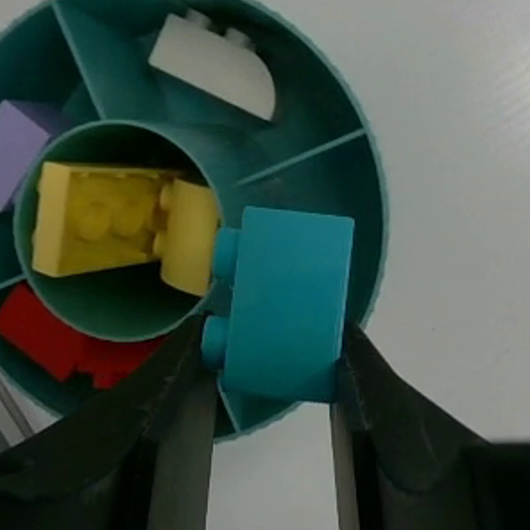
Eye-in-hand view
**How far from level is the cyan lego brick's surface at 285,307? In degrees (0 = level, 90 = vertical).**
14°

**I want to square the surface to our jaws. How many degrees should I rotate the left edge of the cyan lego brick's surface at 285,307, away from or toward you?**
turn it toward me by 2°

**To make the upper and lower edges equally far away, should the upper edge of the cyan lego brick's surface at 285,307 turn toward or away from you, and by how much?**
0°

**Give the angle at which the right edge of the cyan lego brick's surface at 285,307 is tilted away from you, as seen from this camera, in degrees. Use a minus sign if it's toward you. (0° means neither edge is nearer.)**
-3

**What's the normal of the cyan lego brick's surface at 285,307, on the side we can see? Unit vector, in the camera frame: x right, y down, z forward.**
x=-0.09, y=-0.06, z=-0.99

